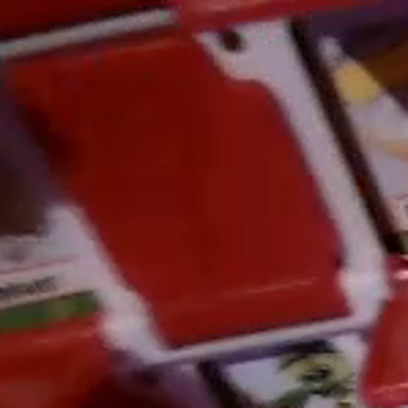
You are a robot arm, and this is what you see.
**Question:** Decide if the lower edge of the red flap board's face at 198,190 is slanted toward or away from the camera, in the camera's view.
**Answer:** away

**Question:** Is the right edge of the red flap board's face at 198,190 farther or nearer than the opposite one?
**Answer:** nearer

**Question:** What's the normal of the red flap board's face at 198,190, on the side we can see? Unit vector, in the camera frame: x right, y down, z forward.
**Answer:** [-0.24, 0.34, -0.91]

